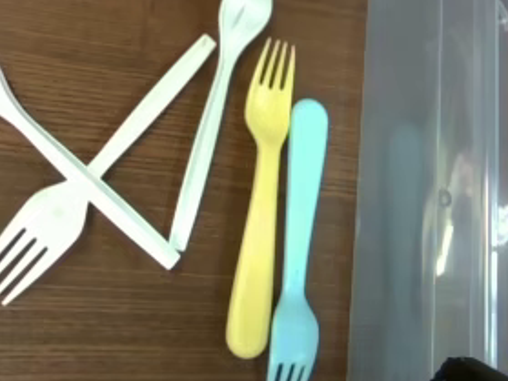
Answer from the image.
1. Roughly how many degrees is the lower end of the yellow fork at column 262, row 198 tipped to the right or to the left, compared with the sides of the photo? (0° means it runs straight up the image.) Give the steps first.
Ends: lower column 246, row 357; upper column 277, row 40
Result: left by 6 deg
